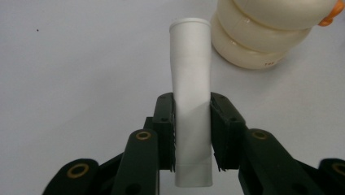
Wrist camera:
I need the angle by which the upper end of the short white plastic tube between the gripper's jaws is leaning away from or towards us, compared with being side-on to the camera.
6° away from us
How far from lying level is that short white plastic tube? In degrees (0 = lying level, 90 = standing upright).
17°
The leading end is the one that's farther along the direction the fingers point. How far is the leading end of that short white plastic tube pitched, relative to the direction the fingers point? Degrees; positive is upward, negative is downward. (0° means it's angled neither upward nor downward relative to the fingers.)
65
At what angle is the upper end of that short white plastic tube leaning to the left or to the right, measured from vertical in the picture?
1° to the left
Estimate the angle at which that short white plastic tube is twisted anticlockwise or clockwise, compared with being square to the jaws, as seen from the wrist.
1° anticlockwise
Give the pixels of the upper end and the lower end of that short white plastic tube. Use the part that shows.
(189, 18) and (194, 187)
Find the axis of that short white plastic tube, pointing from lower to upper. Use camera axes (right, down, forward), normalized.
x=-0.01, y=-0.99, z=0.11
